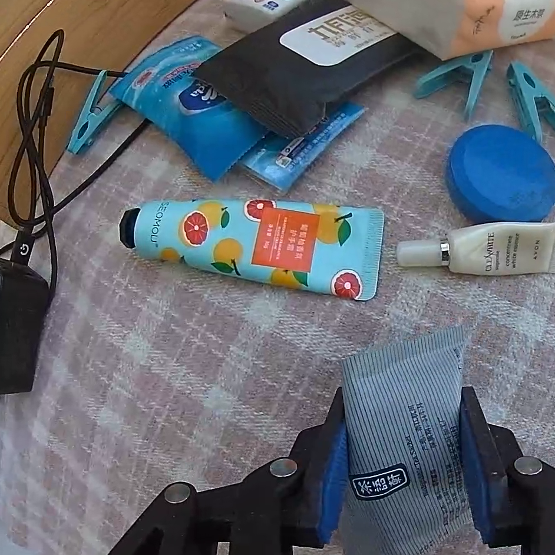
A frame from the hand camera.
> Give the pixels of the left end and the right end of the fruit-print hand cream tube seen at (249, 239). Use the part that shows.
(120, 222) and (380, 261)
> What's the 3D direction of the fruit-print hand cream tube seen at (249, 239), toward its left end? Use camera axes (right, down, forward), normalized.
(-0.95, -0.16, 0.25)
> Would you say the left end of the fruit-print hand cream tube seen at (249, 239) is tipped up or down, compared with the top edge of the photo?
up
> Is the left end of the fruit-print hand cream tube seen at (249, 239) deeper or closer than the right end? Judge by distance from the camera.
deeper
